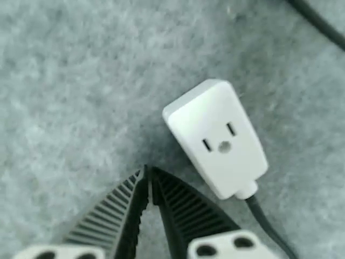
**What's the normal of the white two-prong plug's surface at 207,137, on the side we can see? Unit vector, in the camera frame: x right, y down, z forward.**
(0.20, 0.24, -0.95)

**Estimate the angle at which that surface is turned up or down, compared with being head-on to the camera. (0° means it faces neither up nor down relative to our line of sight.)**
down by 17°

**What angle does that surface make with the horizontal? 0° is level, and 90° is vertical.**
1°

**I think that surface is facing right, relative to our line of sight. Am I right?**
yes

